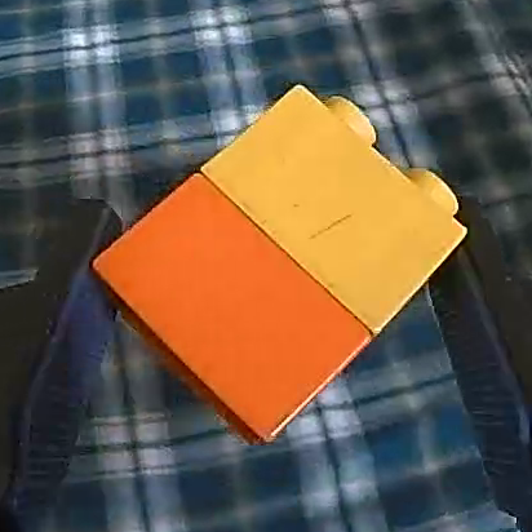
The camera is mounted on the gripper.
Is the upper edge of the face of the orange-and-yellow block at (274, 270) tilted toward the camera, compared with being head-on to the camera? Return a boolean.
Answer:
False
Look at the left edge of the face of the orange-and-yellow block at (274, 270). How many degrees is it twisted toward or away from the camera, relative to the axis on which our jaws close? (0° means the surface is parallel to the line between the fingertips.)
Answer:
3° toward the camera.
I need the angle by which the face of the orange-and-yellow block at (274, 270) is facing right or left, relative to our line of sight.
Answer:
3° right.
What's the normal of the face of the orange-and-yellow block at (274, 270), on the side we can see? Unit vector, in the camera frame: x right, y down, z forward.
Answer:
(0.05, -0.28, -0.96)
